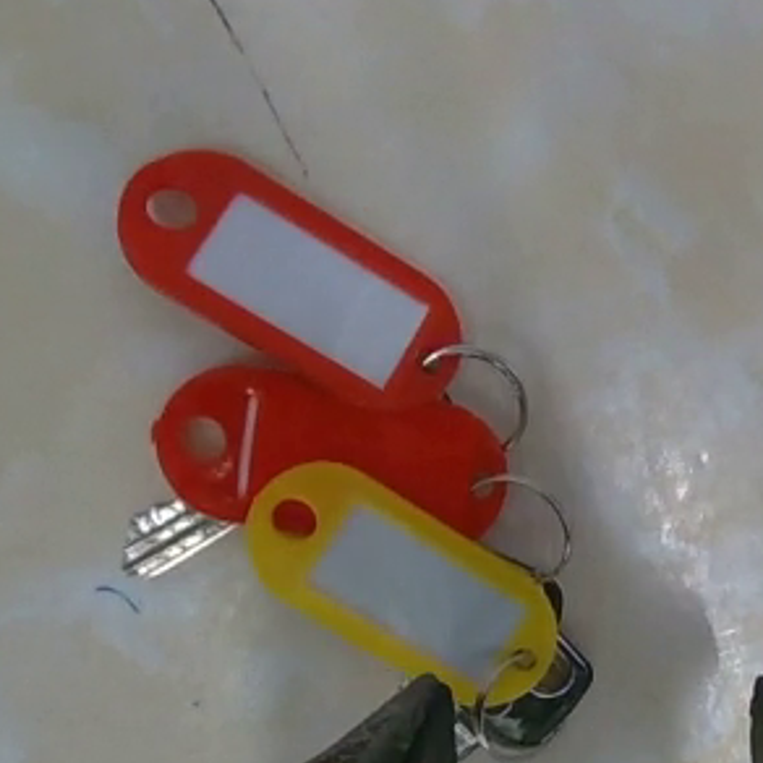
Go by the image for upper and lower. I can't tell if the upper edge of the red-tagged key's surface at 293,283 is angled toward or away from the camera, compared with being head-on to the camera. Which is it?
away
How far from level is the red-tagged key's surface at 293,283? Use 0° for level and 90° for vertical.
13 deg
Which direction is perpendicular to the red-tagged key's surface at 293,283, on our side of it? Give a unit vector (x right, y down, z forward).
x=0.07, y=-0.18, z=-0.98
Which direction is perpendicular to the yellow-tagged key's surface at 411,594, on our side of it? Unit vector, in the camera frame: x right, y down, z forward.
x=-0.04, y=0.01, z=-1.00
